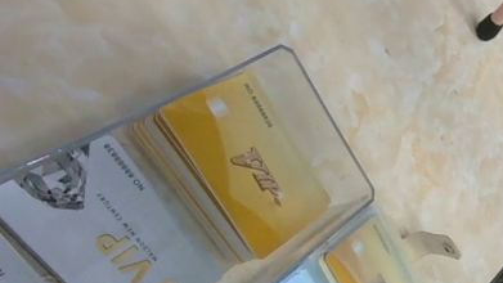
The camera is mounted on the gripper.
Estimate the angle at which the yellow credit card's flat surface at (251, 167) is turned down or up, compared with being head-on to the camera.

up by 12 degrees

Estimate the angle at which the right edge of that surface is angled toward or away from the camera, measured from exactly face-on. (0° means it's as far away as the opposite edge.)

away by 34 degrees

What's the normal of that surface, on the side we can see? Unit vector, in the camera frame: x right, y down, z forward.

[0.55, -0.20, -0.81]

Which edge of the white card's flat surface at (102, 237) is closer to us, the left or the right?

left

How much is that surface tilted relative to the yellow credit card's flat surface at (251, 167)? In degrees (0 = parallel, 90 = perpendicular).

1 degree

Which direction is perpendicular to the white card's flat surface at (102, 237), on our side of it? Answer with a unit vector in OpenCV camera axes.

[0.55, -0.21, -0.81]

